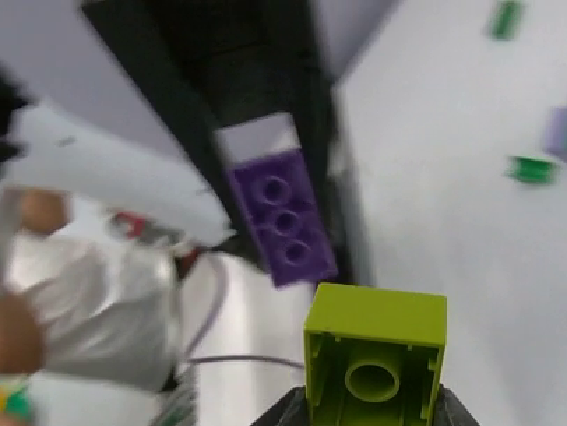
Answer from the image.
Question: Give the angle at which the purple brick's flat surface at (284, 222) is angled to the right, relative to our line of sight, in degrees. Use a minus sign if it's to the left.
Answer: 1

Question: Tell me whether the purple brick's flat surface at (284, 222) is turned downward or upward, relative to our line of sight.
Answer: down

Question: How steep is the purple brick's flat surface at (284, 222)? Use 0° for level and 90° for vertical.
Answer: 76 deg

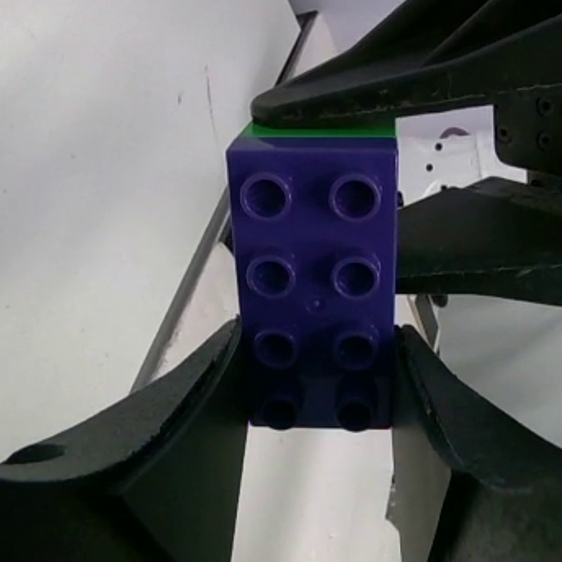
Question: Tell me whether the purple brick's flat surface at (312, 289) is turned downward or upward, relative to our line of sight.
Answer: down

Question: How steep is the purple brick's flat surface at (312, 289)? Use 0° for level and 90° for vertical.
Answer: 72 deg

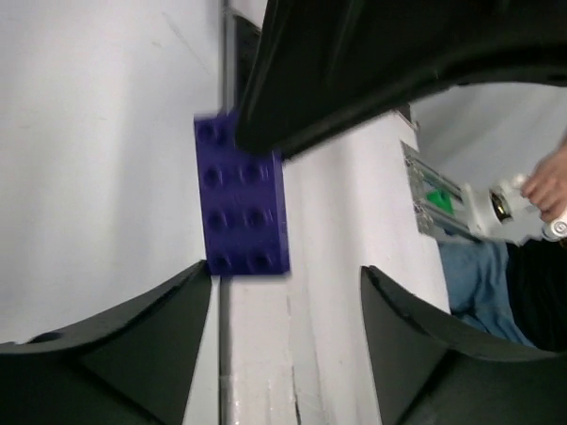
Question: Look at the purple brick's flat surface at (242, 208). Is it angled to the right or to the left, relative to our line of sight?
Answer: left

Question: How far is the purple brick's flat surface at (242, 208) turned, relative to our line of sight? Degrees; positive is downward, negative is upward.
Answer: -1

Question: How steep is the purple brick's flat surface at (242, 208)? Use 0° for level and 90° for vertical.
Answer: 62 deg

